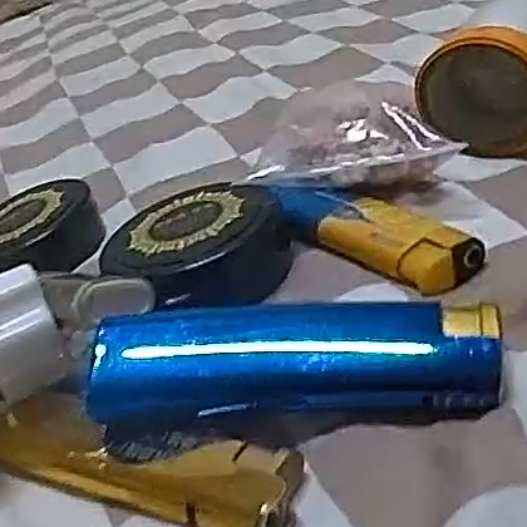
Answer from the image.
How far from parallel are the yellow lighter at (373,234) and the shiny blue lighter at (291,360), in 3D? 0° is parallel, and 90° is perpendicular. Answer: 46°
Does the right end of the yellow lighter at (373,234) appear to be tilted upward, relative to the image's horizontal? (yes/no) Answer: no
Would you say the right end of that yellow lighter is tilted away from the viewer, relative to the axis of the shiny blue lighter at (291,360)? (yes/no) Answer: no
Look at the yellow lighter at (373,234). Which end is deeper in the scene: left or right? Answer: left
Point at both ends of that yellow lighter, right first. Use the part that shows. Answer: (477,277) and (269,195)
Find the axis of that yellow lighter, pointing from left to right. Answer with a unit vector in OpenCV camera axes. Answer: (0.60, 0.30, -0.74)
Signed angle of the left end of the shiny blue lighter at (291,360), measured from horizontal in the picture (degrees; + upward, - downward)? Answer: -2
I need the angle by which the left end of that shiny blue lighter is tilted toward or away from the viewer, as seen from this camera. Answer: away by 7°
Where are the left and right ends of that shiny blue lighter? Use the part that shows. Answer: (82,373) and (501,361)
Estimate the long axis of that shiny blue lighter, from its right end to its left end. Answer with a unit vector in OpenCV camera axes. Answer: (-0.99, 0.02, 0.15)
